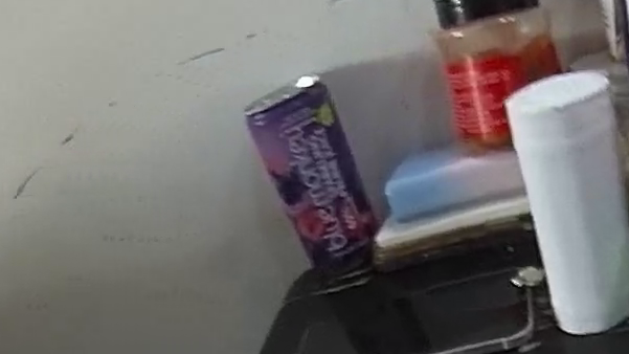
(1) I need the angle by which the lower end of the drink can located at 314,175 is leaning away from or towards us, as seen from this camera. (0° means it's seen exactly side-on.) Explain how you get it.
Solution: Ends: lower 350,265; upper 280,86
Axis, upper to lower (right, down, forward): x=0.38, y=0.89, z=0.27
Result: Away from us by 16 degrees
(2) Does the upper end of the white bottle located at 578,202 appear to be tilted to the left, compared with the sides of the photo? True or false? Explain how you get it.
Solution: Ends: upper 555,75; lower 600,331
Result: True
